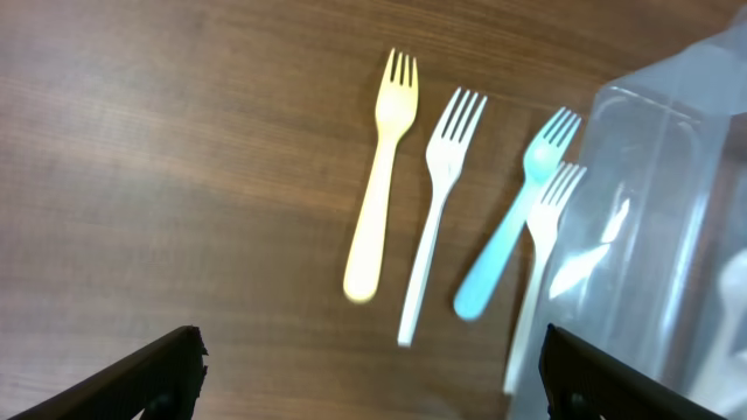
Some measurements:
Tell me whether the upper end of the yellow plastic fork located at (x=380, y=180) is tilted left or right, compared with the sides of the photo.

Right.

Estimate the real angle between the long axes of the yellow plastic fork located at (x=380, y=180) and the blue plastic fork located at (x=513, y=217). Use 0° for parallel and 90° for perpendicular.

18°.

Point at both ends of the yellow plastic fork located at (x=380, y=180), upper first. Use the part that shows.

(x=405, y=51) and (x=357, y=302)

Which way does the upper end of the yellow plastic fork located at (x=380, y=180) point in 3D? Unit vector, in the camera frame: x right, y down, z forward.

x=0.19, y=-0.98, z=-0.01

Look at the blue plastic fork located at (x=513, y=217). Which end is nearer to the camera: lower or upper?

The lower end.

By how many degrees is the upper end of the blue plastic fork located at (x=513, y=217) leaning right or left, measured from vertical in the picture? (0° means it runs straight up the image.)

27° right.

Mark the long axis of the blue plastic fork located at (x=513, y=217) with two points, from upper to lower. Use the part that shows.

(x=568, y=109) and (x=463, y=318)

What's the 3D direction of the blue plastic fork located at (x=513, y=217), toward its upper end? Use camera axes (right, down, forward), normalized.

x=0.47, y=-0.88, z=0.08

